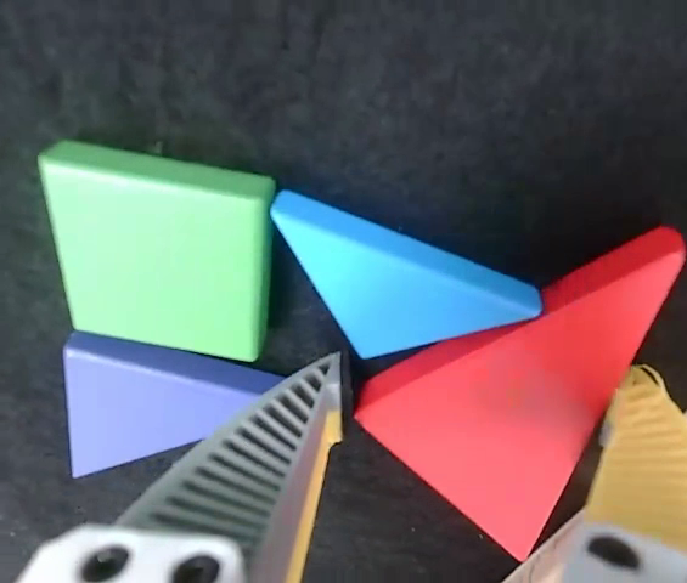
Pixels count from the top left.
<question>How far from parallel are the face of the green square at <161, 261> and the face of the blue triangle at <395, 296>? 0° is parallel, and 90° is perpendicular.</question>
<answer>4°</answer>
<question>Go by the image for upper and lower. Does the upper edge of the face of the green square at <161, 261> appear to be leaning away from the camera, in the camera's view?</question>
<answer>No</answer>
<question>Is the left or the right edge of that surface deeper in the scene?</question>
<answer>The left edge</answer>
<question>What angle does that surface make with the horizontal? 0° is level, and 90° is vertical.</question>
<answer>2°</answer>
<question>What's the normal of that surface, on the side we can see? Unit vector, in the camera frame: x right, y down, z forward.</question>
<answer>[-0.13, 0.60, -0.79]</answer>
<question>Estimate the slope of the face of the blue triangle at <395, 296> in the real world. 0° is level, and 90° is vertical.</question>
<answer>6°</answer>
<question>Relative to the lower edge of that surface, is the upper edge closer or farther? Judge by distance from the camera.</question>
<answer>Closer</answer>
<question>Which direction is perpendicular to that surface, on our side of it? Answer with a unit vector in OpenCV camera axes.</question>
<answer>[-0.14, 0.65, -0.75]</answer>
